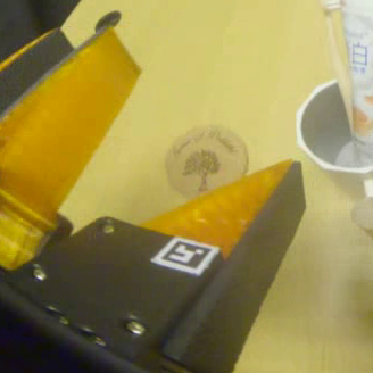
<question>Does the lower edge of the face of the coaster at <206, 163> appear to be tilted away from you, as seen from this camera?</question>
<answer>no</answer>
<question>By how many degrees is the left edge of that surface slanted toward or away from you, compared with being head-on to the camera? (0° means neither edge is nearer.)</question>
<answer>away by 30°</answer>
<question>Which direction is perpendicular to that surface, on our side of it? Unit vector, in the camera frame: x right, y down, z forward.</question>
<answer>[-0.52, -0.30, -0.80]</answer>
